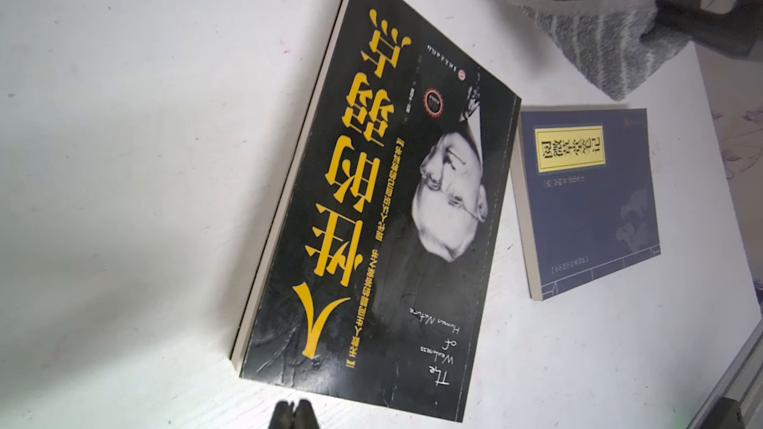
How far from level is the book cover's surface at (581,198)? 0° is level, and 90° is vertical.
1 degree
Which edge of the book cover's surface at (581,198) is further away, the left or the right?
the right edge
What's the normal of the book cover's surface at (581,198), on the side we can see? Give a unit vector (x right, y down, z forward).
(0.61, -0.08, -0.79)
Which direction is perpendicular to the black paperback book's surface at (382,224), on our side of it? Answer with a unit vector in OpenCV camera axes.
(0.63, -0.09, -0.77)
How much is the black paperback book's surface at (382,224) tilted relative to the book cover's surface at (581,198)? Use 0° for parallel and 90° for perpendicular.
1 degree
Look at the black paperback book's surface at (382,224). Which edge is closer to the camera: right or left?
the left edge
